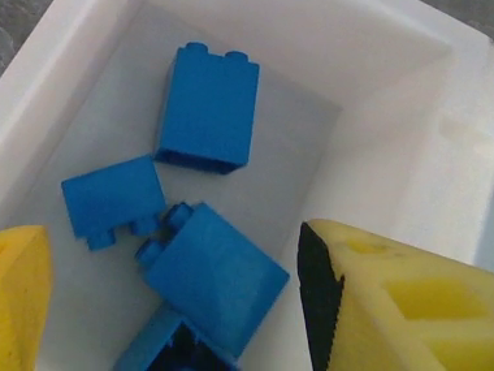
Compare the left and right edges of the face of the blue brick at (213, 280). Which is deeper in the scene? right
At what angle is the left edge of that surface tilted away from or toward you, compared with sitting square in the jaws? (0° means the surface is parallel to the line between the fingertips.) 7° toward
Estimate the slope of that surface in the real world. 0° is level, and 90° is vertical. 3°
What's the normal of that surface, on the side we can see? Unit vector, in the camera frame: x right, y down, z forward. (0.23, -0.12, -0.96)
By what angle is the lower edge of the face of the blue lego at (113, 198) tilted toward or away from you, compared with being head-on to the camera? 4° toward
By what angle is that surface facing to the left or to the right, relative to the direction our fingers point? 11° right
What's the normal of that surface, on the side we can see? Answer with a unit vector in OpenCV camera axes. (0.26, -0.10, -0.96)
